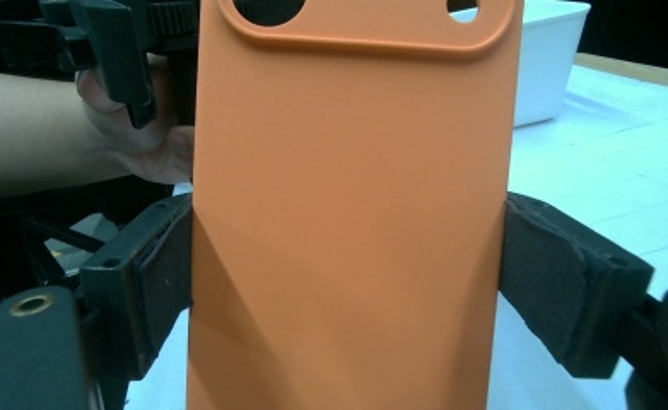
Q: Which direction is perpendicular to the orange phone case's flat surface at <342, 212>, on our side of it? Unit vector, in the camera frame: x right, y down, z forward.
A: (0.01, 0.10, -1.00)
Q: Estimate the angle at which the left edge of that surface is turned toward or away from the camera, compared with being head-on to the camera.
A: 2 degrees toward
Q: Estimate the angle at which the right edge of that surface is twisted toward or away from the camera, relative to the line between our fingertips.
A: 3 degrees toward
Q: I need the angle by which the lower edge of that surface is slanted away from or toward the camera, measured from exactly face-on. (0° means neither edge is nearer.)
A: 7 degrees away
